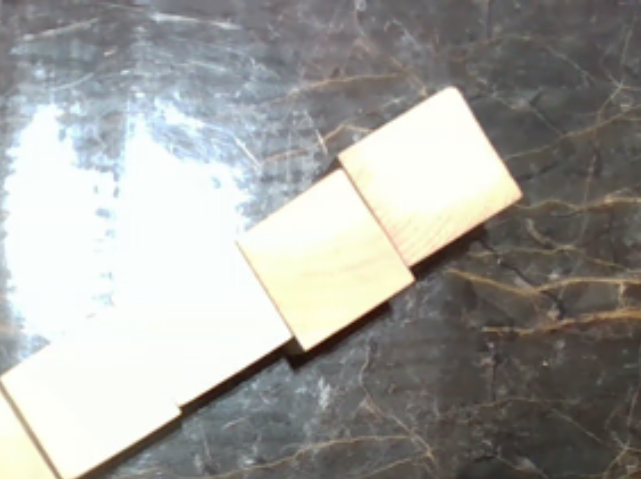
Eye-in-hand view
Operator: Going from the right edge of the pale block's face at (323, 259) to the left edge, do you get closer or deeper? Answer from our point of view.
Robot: Closer
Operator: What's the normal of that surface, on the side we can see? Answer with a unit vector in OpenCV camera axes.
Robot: (0.14, -0.15, -0.98)
